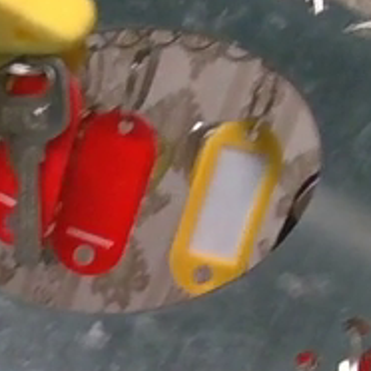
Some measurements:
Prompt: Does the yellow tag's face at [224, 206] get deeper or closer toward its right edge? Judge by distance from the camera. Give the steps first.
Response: Normal (right, down, forward): (-0.30, 0.00, -0.95)
Result: Closer.

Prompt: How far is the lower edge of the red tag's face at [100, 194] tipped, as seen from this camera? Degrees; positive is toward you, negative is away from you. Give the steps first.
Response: Normal (right, down, forward): (0.12, 0.23, -0.97)
Result: -14

